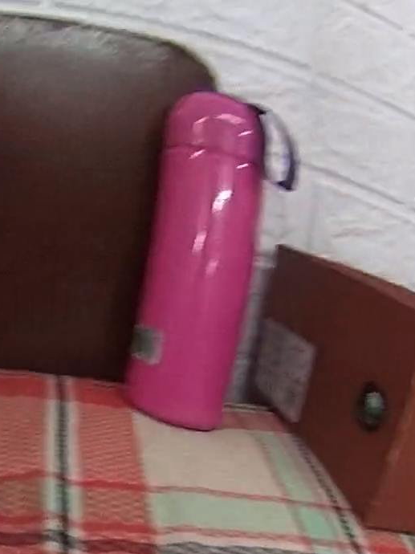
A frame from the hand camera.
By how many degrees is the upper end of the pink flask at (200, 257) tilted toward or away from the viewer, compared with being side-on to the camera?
6 deg away.
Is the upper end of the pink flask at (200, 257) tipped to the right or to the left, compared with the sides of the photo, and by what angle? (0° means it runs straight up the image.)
8 deg right.
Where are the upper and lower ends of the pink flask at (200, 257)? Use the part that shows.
(213, 91) and (169, 424)
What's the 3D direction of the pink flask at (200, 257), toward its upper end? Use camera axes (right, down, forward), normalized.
x=0.20, y=-0.98, z=0.07
